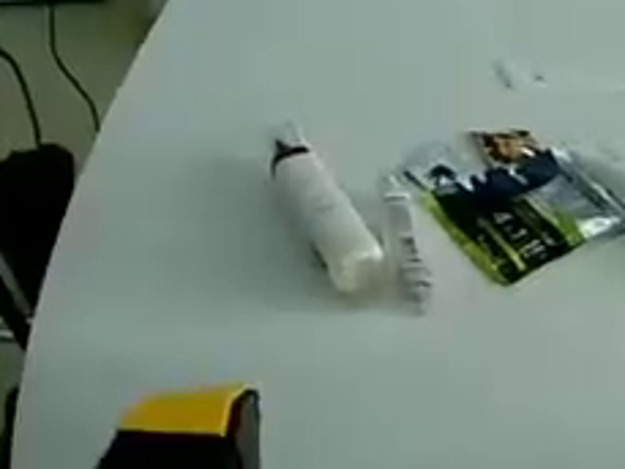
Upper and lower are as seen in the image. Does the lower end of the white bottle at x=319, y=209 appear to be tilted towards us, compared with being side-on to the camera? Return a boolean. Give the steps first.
Ends: lower x=369, y=283; upper x=272, y=131
Axis, upper to lower (right, down, forward): x=0.41, y=0.65, z=-0.64
Result: true

